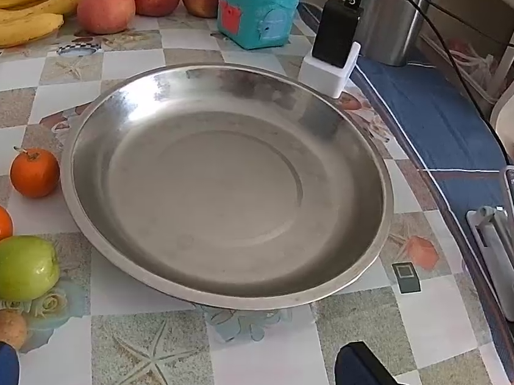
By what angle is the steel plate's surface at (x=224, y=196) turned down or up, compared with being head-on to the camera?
40 degrees up
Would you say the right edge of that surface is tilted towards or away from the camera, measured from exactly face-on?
away
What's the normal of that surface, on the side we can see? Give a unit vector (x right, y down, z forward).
x=0.20, y=-0.65, z=-0.73
